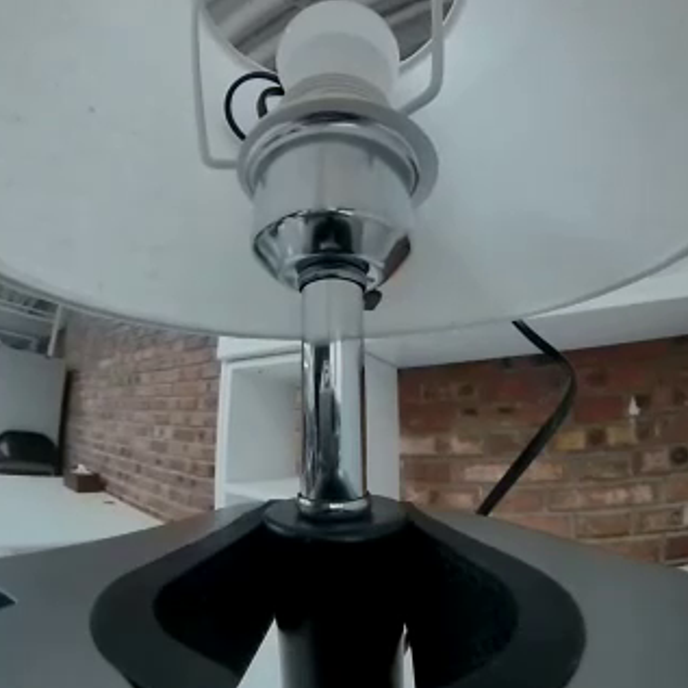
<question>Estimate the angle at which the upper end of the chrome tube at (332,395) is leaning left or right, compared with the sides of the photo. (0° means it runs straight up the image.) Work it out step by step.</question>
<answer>Ends: upper (331,276); lower (333,519)
Result: 0 degrees</answer>
